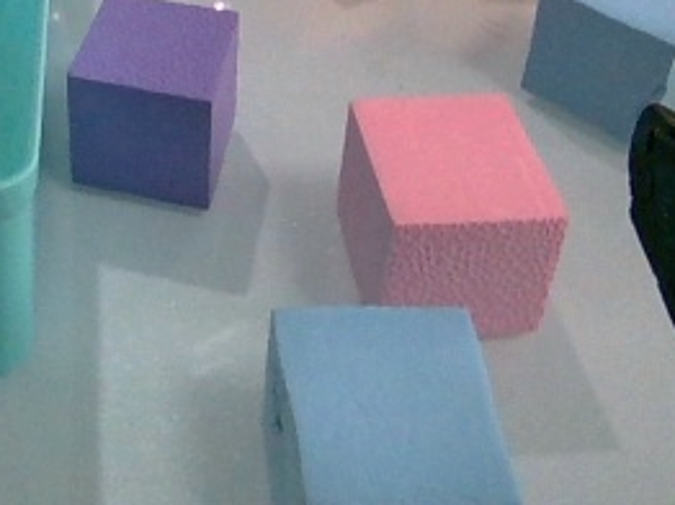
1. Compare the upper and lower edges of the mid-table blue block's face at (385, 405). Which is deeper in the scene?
upper
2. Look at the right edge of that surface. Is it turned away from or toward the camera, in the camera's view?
away
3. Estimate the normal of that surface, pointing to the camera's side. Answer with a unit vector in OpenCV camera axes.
x=0.11, y=-0.63, z=-0.77
